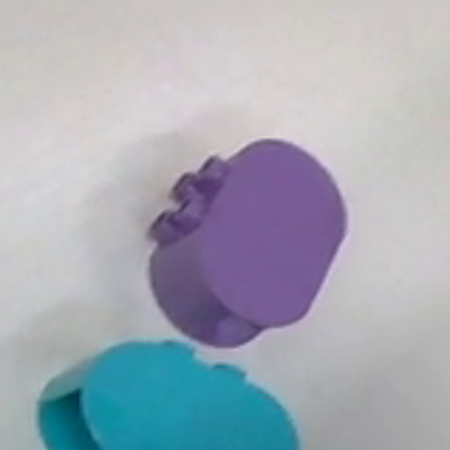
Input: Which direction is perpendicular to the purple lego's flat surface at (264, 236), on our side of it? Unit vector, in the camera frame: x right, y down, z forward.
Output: (0.46, -0.28, -0.84)
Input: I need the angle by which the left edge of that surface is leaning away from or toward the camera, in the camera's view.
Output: toward the camera by 30°
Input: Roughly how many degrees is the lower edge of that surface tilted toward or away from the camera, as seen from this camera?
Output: toward the camera by 19°
